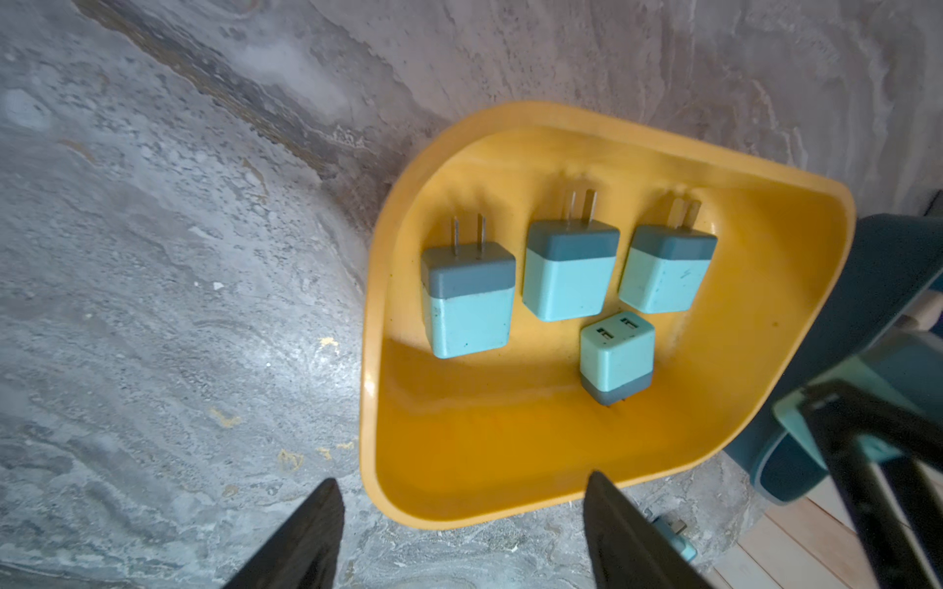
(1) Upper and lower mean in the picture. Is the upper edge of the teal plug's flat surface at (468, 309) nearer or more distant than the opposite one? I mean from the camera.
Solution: Nearer
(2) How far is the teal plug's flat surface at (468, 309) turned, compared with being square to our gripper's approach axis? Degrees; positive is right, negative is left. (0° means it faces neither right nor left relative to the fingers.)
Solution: 18
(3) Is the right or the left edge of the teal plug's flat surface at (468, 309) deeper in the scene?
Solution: The right edge
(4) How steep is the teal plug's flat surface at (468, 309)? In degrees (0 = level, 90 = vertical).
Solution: 1°
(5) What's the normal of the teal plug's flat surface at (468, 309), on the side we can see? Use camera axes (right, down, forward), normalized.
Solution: [0.33, 0.40, -0.85]
